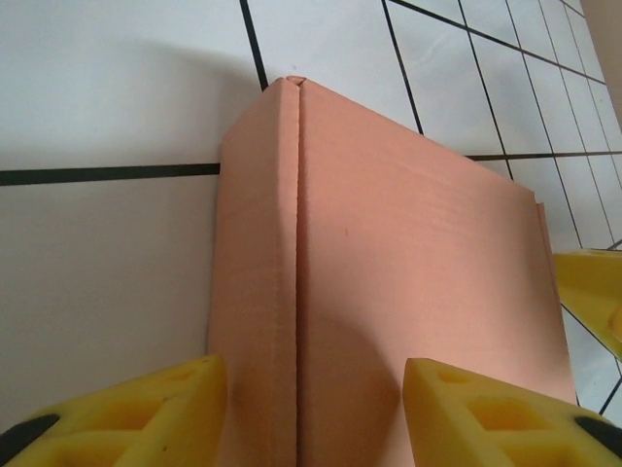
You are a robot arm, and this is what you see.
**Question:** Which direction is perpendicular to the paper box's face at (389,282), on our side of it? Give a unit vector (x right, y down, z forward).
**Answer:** [0.61, -0.23, -0.75]

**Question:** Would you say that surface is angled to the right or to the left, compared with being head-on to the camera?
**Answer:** to the right

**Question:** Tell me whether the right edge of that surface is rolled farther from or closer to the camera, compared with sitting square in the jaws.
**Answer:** farther from the camera

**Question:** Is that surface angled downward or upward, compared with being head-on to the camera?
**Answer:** upward

